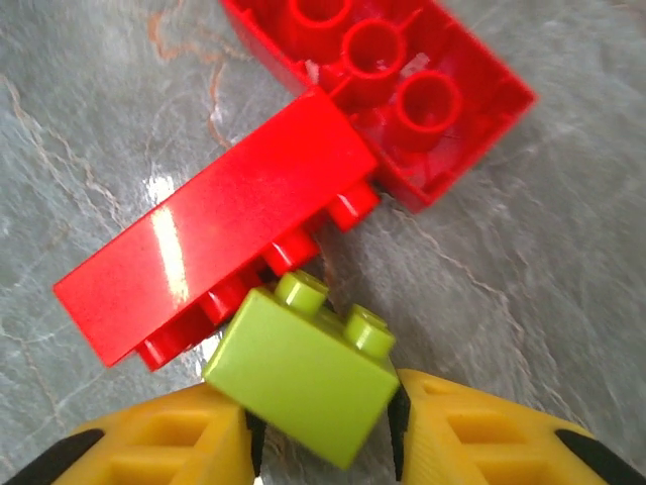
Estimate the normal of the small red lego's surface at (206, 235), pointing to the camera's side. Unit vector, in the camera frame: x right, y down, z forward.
x=-0.07, y=-0.04, z=-1.00
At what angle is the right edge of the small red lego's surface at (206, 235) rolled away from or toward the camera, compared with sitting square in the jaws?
Toward by 3°
